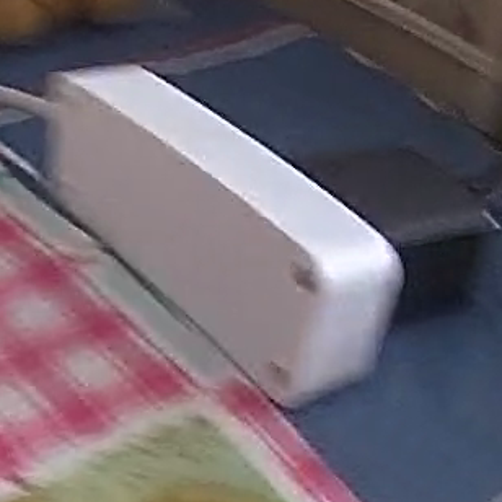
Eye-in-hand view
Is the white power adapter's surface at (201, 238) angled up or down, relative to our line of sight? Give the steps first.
Normal (right, down, forward): (-0.72, 0.19, -0.66)
Result: Down
